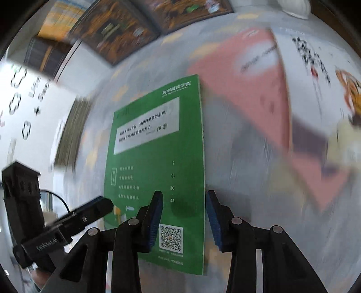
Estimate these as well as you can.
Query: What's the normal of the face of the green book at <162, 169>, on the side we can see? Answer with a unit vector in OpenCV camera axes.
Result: [-0.49, -0.29, -0.82]
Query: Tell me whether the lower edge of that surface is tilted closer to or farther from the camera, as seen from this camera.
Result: Closer
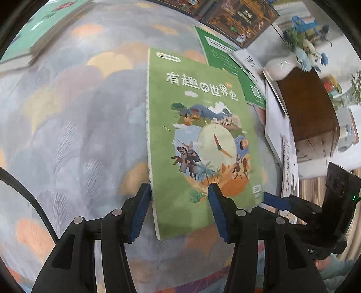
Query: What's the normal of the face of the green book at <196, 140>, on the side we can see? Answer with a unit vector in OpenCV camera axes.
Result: [0.45, -0.23, -0.86]
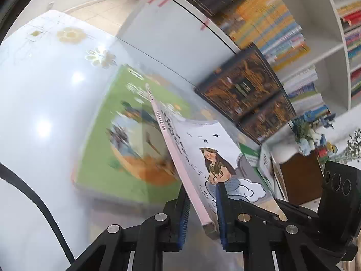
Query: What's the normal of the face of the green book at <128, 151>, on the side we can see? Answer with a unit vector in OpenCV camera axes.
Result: [0.64, -0.46, -0.61]
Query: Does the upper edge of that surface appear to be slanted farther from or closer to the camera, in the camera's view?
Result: Farther
